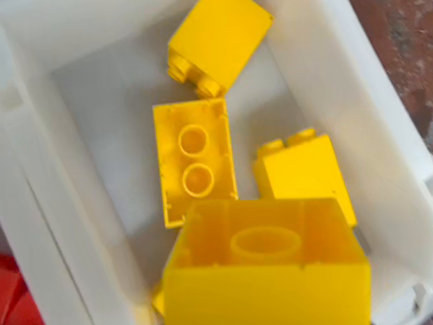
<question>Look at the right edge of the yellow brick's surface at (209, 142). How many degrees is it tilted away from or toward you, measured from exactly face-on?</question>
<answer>away by 2°</answer>
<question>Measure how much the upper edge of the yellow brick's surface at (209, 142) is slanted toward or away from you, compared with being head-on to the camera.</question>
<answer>away by 3°</answer>
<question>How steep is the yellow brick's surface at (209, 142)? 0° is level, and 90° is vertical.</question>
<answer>4°</answer>
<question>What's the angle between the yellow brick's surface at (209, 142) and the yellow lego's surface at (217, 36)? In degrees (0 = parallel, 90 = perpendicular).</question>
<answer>4°</answer>
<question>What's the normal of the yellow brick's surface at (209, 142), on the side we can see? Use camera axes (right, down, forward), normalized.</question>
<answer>(0.04, -0.02, -1.00)</answer>
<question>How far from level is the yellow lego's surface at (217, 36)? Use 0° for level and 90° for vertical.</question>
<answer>1°</answer>
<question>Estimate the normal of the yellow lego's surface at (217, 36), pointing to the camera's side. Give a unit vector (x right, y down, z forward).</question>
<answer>(0.10, -0.02, -0.99)</answer>
